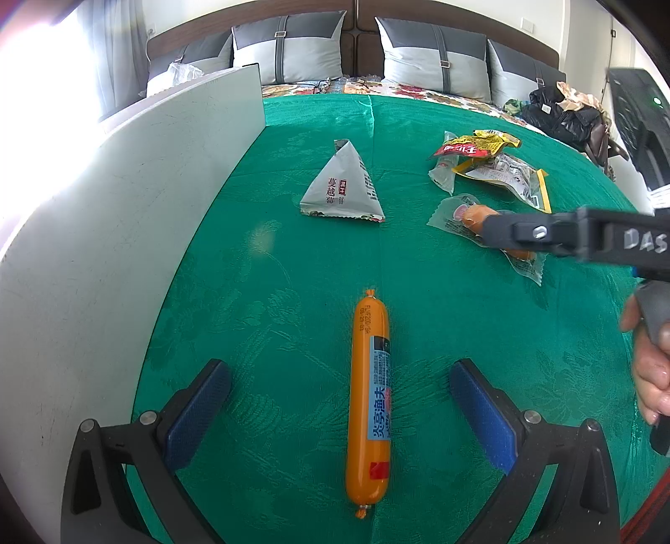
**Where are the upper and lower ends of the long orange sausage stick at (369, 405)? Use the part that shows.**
(371, 289) and (362, 518)

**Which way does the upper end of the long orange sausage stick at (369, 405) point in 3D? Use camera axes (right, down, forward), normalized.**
x=0.07, y=-0.81, z=0.59

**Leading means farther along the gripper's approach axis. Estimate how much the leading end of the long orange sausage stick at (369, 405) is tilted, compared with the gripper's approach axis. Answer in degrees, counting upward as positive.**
42

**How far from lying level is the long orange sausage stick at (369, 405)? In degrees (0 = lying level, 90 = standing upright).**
3 degrees

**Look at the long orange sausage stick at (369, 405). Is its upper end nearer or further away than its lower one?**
further away

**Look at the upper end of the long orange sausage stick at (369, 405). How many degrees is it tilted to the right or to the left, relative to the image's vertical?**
to the right by 2 degrees

